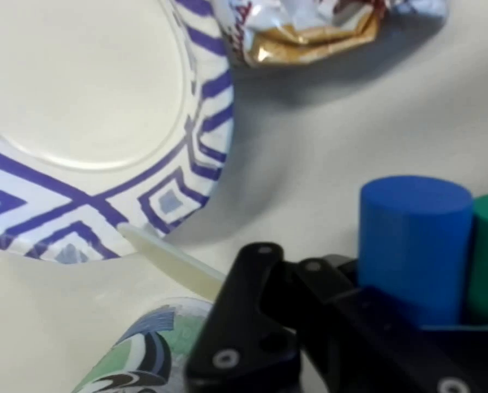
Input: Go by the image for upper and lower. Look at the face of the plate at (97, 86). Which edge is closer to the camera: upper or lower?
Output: upper
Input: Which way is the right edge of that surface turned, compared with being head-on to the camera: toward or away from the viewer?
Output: toward
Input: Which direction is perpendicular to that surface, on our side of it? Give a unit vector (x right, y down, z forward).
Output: x=-0.24, y=0.44, z=-0.86
